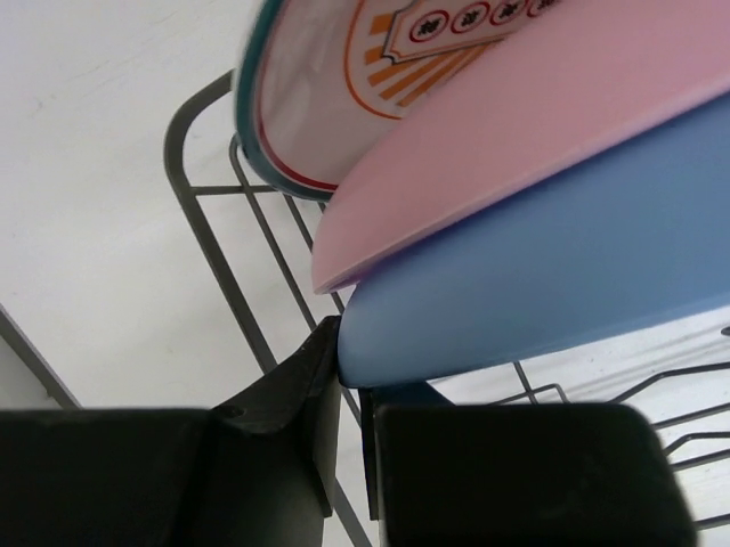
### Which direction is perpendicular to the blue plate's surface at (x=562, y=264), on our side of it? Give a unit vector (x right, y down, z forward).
(-0.62, -0.06, -0.78)

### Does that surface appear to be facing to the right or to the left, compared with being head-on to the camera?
Left.

